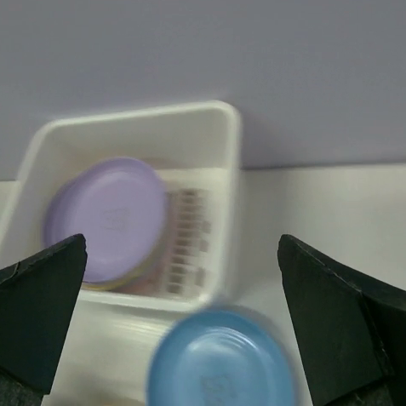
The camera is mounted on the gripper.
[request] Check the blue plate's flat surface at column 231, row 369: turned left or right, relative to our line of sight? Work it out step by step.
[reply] Normal (right, down, forward): (-0.31, -0.39, -0.87)
Result: Left
